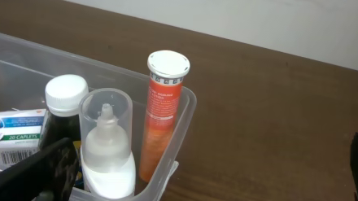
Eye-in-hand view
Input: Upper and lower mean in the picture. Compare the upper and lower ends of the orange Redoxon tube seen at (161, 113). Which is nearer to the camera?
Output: The upper end.
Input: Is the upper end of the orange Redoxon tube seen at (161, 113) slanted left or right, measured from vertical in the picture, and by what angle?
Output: Right by 12 degrees.
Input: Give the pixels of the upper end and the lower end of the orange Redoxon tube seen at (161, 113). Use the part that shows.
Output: (174, 51) and (147, 182)
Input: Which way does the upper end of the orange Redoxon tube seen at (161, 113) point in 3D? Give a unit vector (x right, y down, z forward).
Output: x=0.18, y=-0.76, z=-0.62
